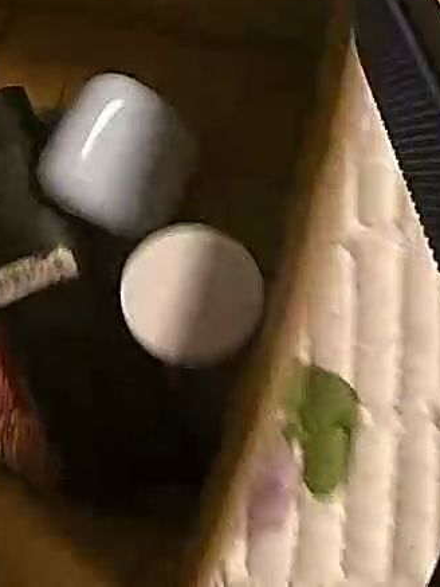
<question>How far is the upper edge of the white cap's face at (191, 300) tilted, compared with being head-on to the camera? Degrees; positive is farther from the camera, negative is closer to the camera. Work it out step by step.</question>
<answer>Normal (right, down, forward): (-0.03, 0.05, -1.00)
Result: -3</answer>
